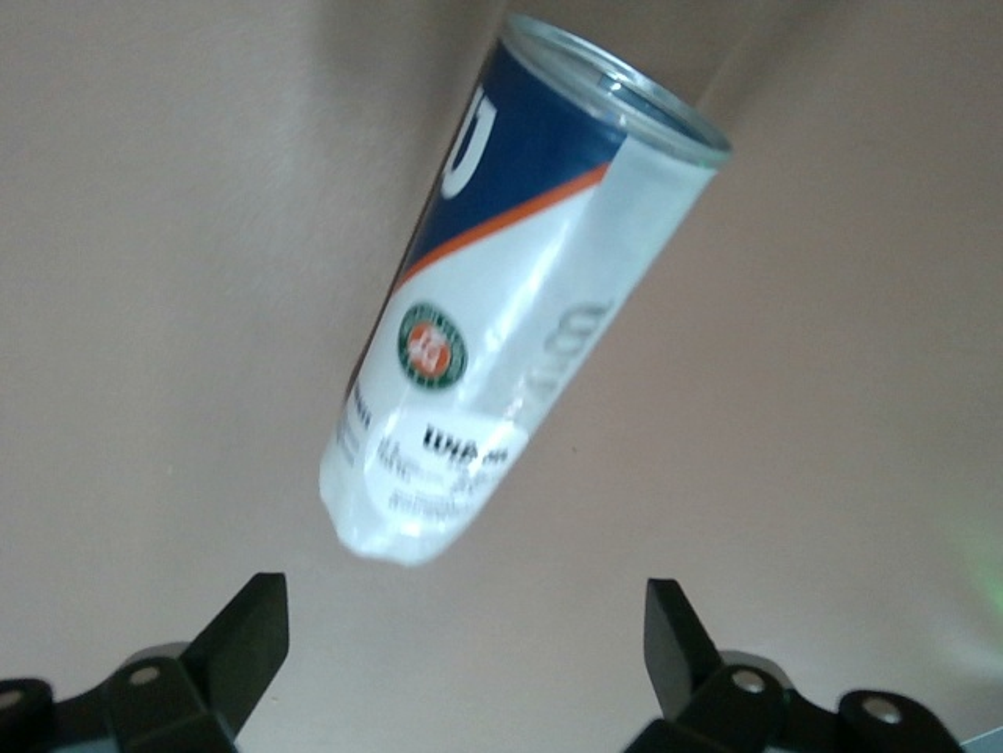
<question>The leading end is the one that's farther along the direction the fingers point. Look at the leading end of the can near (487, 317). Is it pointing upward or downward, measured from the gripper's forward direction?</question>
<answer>down</answer>
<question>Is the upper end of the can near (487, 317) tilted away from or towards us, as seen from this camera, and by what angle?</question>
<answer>36 degrees towards</answer>
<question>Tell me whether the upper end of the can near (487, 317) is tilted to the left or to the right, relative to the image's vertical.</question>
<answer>right</answer>
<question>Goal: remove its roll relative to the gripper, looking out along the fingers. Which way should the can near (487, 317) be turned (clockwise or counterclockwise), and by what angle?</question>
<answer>turn it 30 degrees CCW</answer>
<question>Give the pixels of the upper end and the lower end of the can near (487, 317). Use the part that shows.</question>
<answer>(619, 60) and (365, 557)</answer>
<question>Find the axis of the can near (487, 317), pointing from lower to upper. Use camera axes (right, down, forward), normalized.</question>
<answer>x=0.41, y=-0.72, z=-0.55</answer>
